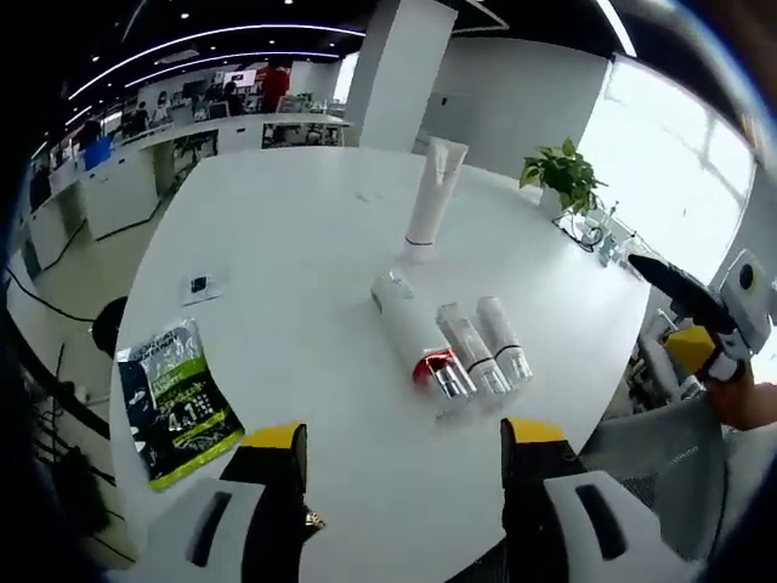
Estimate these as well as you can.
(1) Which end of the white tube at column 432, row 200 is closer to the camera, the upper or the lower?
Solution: upper
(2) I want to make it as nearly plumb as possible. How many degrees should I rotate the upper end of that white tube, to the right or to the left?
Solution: turn it 2 degrees right
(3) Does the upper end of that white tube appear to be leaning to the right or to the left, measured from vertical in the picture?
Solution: right
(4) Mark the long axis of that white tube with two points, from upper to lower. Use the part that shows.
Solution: column 449, row 140 and column 414, row 261
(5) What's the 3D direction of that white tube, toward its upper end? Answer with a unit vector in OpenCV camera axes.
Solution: (0.18, -0.76, -0.62)
